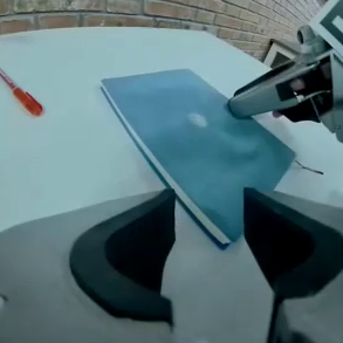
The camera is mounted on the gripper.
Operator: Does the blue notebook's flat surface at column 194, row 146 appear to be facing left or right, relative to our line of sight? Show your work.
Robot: Normal (right, down, forward): [0.14, -0.52, -0.84]
Result: Right
